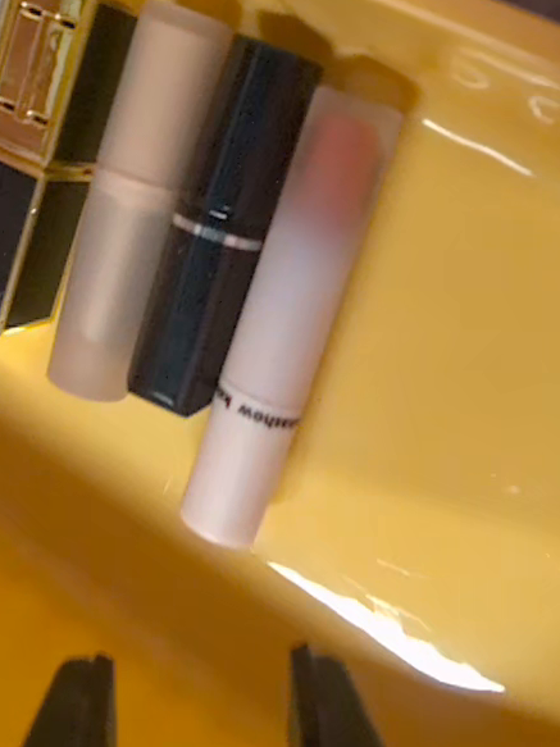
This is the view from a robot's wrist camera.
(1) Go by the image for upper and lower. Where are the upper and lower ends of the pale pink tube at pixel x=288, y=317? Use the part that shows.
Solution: x=362, y=98 and x=212, y=542
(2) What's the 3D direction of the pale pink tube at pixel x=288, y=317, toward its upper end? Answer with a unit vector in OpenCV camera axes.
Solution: x=0.34, y=-0.91, z=-0.23
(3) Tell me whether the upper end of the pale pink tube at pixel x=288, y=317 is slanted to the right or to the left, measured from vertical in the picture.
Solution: To the right.
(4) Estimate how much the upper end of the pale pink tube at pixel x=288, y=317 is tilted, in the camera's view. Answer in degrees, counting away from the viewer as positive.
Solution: -10
